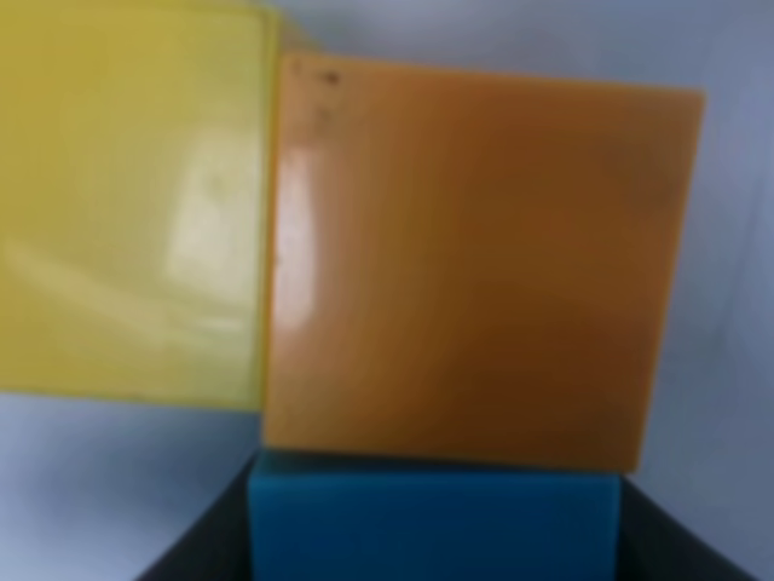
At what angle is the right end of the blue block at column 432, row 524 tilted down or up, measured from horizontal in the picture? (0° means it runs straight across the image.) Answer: 0°
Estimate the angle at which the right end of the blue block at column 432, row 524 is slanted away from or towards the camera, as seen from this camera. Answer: 5° away from the camera
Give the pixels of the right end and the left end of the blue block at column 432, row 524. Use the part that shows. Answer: column 623, row 525 and column 248, row 524
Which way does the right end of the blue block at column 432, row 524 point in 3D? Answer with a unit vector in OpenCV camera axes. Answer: [1.00, 0.01, 0.02]
